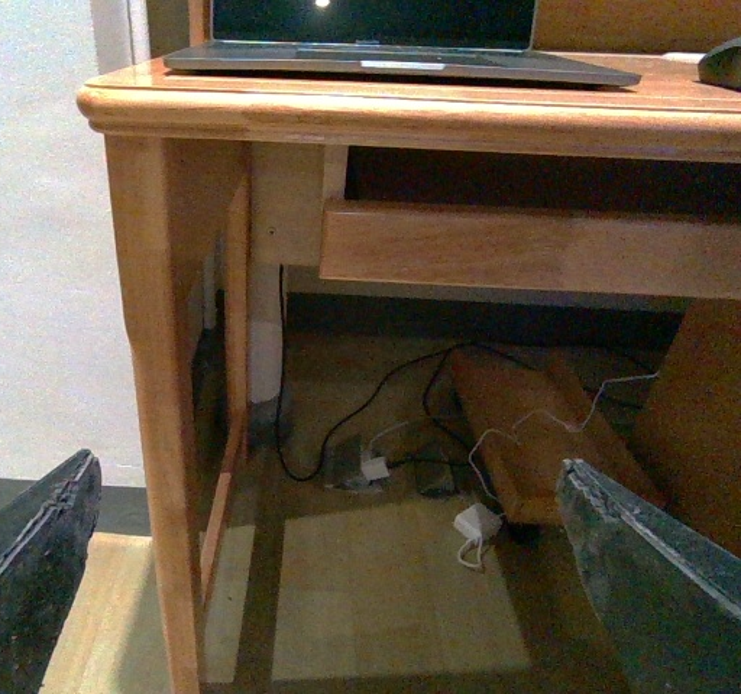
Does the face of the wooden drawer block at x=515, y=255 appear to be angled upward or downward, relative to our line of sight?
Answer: Downward.
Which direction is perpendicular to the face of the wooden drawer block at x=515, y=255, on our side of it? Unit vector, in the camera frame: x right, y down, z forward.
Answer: (0.06, 0.47, -0.88)
